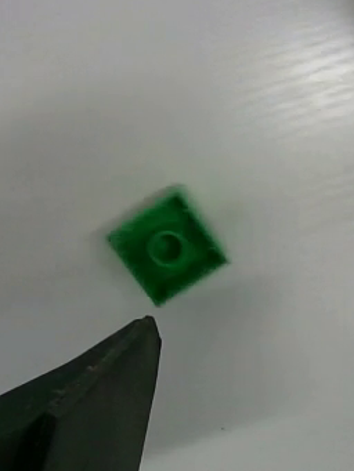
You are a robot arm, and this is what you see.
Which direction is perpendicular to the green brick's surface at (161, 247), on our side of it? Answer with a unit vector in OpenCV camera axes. (-0.12, 0.12, -0.99)
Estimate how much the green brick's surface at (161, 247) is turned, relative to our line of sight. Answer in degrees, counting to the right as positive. -8
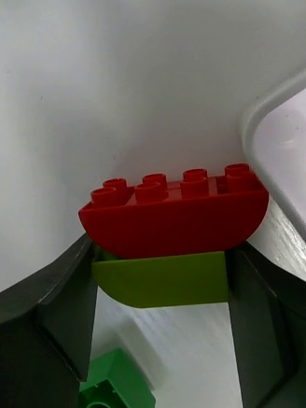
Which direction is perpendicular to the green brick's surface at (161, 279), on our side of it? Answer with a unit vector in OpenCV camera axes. (-0.13, 0.39, -0.91)
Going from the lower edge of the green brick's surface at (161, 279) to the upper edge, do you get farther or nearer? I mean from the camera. nearer
